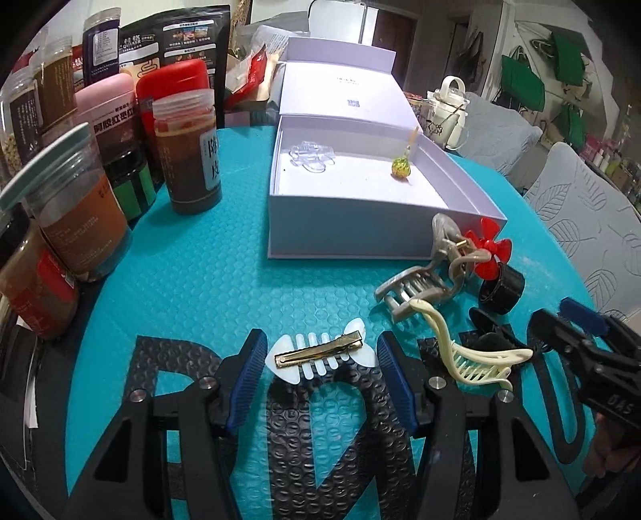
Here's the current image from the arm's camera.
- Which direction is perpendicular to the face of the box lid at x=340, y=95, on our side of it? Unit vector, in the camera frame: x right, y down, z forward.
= [0.13, -0.36, -0.93]
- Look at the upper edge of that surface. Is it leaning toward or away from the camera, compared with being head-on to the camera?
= Away from the camera
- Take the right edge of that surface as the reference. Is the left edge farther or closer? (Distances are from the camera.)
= Closer
